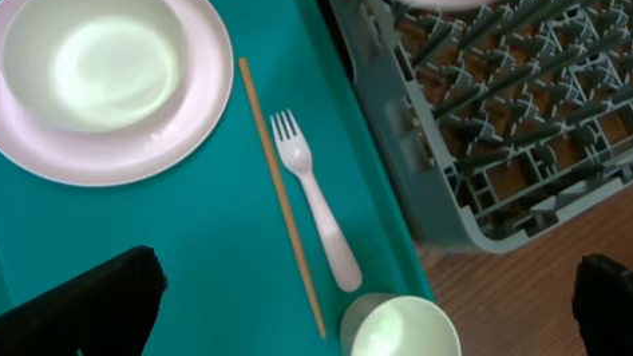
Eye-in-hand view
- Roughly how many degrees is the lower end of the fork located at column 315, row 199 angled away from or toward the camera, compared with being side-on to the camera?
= 0 degrees
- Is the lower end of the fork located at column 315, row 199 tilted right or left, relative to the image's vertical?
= Right
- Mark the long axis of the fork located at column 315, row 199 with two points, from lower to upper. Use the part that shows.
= column 354, row 289 and column 277, row 113
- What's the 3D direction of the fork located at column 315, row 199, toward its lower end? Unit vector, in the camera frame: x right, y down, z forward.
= (0.41, 0.91, -0.04)
